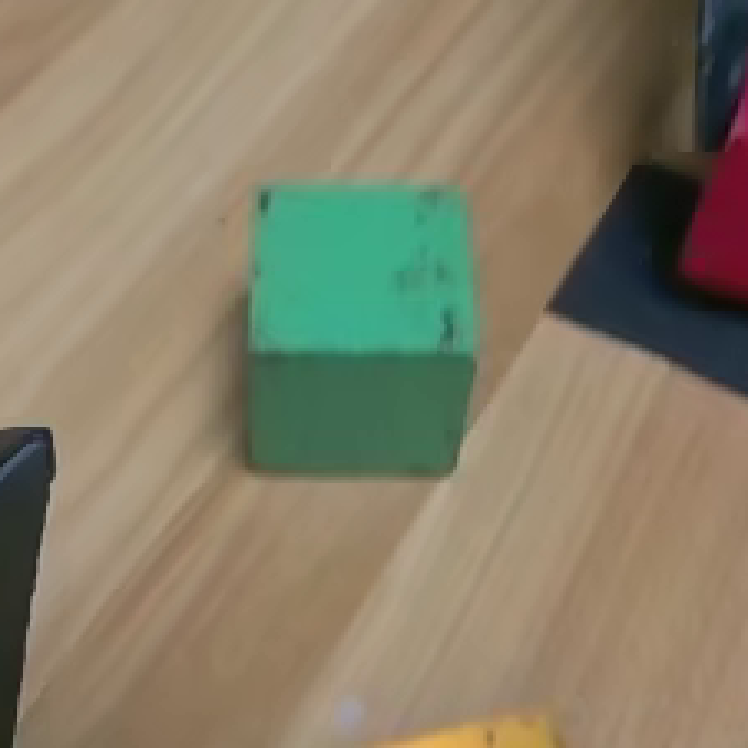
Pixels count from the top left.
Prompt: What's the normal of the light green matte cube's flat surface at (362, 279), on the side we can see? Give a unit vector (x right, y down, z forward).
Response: x=0.05, y=-0.60, z=-0.80

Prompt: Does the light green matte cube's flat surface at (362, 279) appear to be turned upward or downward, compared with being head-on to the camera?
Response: up

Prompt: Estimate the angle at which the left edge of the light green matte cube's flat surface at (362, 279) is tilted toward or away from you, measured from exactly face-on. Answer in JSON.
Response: {"direction": "toward", "degrees": 3}

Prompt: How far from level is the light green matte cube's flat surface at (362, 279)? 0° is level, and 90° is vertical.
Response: 1°

